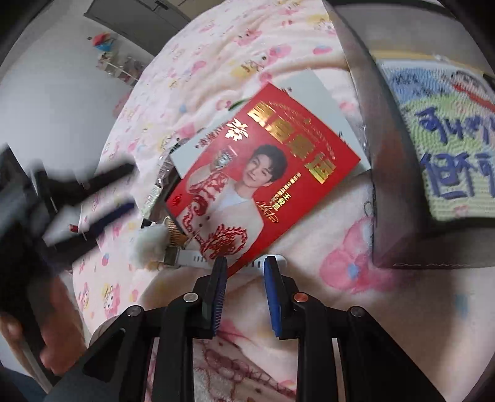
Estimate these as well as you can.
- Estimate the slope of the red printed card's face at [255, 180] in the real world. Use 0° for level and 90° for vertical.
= 26°.
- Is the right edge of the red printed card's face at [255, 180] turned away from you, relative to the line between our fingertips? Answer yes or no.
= No.
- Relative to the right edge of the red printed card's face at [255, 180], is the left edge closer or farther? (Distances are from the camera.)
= Farther.
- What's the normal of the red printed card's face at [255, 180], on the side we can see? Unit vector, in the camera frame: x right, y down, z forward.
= (-0.35, 0.08, -0.94)
